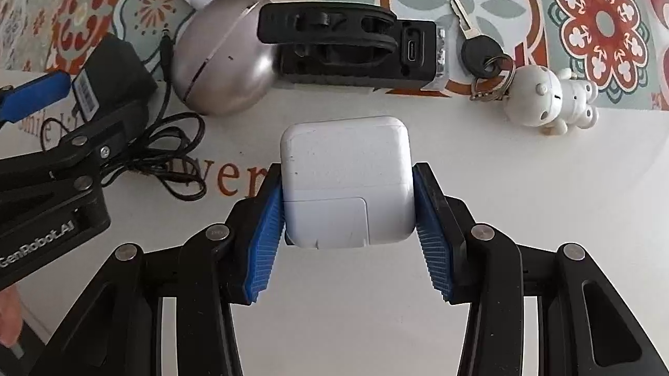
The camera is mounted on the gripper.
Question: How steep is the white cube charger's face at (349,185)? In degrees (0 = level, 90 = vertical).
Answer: 8 degrees

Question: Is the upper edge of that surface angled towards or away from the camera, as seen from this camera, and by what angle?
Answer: Towards by 2 degrees

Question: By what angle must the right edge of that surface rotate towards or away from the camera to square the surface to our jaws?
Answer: 0 degrees

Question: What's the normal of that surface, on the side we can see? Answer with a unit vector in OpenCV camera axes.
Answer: [-0.03, 0.04, -1.00]

